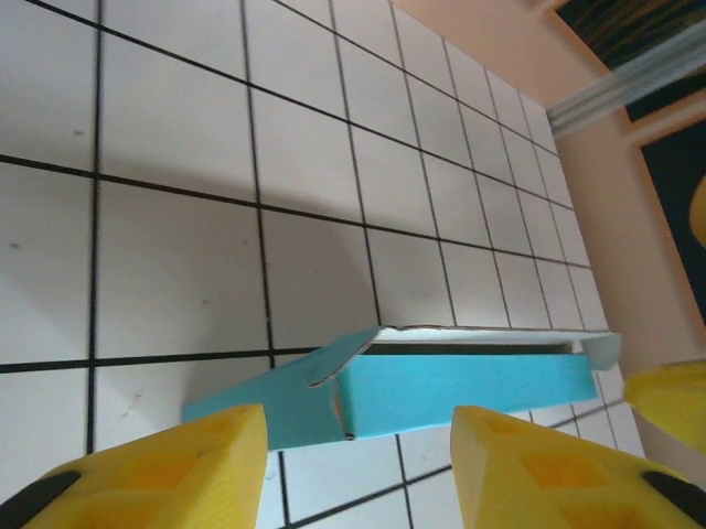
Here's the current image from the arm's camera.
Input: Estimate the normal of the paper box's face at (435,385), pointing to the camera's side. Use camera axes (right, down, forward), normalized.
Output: [0.61, -0.33, -0.72]
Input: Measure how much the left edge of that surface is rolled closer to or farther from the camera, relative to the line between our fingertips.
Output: Closer by 38 degrees.
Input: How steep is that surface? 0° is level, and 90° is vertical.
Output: 3 degrees.
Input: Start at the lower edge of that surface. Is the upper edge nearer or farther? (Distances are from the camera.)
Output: Farther.
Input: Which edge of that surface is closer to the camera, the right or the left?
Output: Left.
